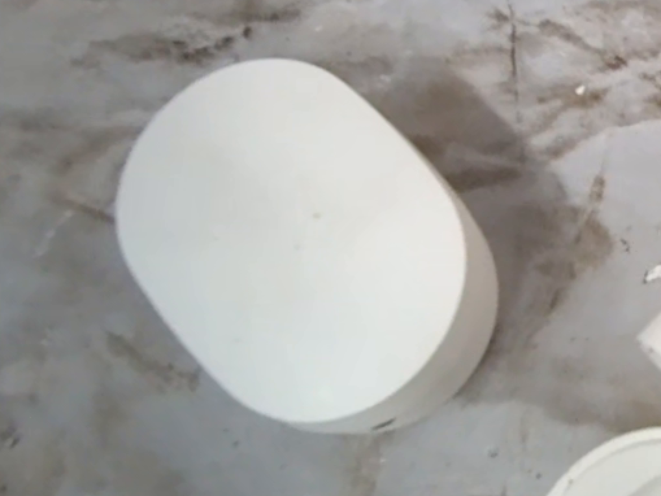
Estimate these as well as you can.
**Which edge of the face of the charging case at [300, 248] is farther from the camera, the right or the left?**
Left

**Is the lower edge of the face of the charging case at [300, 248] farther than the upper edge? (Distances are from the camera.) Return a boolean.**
False

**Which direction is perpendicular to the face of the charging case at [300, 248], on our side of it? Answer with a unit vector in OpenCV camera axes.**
(-0.42, -0.29, -0.86)

